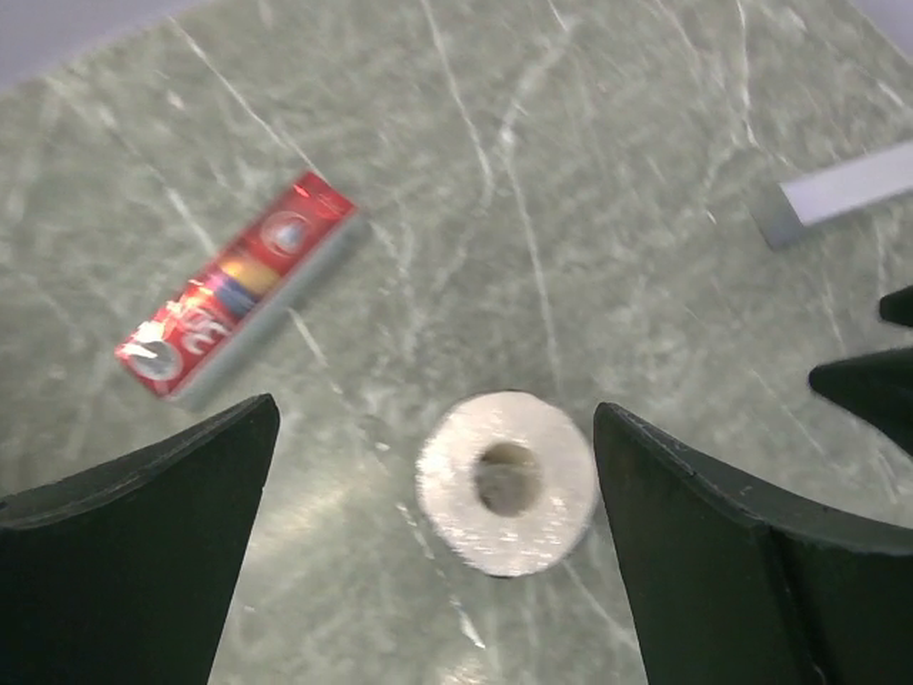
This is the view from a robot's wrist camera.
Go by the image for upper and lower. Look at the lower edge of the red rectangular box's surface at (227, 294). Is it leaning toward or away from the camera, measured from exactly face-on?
Toward

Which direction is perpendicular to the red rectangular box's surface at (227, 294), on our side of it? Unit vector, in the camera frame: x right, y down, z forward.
(0.03, -0.23, -0.97)

